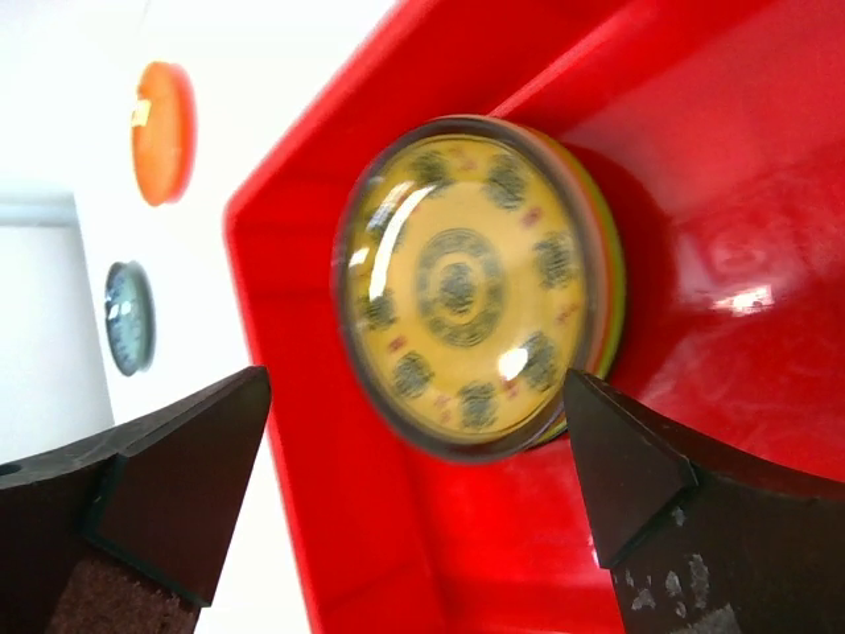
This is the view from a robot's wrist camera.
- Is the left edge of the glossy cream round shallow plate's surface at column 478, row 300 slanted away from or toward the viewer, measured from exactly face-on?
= away
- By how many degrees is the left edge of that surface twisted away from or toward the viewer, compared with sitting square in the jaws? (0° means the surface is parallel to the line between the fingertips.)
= 42 degrees away
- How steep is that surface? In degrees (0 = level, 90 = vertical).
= 2 degrees
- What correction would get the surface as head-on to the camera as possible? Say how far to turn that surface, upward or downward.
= turn it 3 degrees up
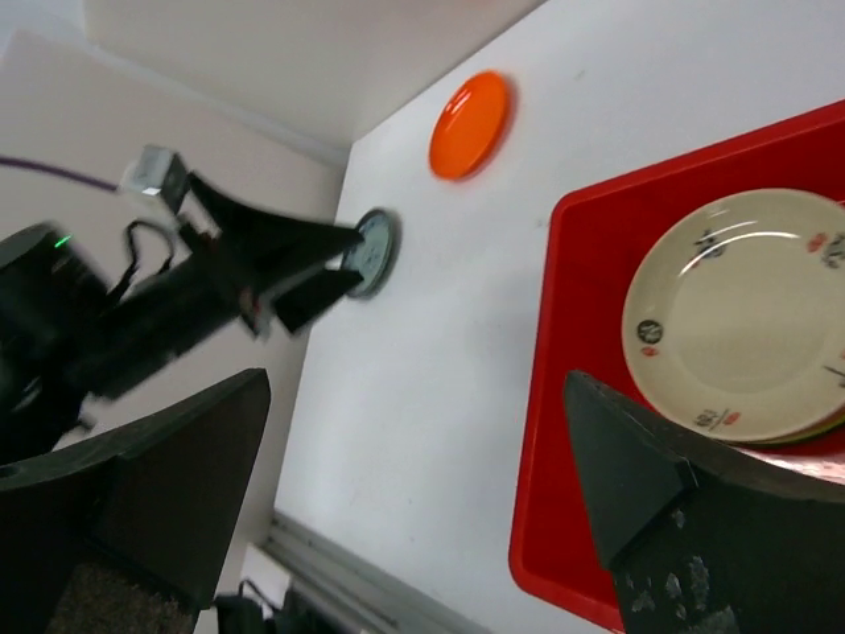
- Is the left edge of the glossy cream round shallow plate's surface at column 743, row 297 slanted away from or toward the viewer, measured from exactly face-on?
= away
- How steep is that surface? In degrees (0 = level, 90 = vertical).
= 3 degrees
